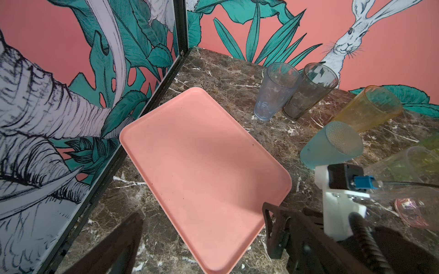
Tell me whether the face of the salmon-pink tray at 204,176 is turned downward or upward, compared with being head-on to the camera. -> Up
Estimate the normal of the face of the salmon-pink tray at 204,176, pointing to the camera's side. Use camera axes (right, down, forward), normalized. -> x=0.13, y=-0.47, z=-0.87
